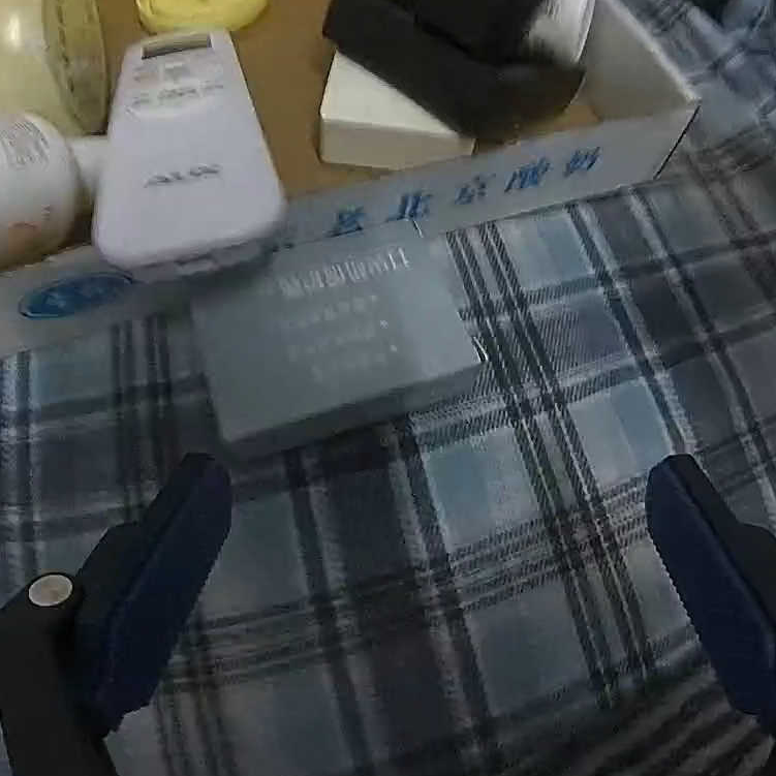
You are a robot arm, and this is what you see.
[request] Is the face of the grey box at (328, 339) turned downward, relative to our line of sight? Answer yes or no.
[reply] No
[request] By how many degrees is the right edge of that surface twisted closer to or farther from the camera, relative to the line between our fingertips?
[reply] 7 degrees farther
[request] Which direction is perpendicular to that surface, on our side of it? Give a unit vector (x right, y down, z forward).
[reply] x=0.07, y=-0.36, z=-0.93
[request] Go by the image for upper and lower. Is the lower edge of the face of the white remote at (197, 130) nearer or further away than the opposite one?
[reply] Nearer
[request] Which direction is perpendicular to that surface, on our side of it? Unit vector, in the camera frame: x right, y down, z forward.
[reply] x=-0.01, y=-0.65, z=-0.76
